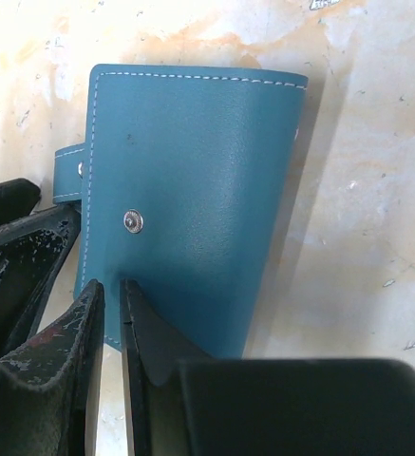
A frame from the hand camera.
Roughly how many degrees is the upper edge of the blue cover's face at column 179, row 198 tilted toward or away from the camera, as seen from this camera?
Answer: 7 deg toward
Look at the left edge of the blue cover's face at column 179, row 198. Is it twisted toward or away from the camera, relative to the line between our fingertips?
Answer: away
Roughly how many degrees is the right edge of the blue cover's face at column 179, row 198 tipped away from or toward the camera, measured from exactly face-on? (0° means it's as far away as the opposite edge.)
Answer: 31 deg toward
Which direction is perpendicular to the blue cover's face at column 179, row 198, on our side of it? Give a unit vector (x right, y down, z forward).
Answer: (-0.45, 0.16, -0.88)
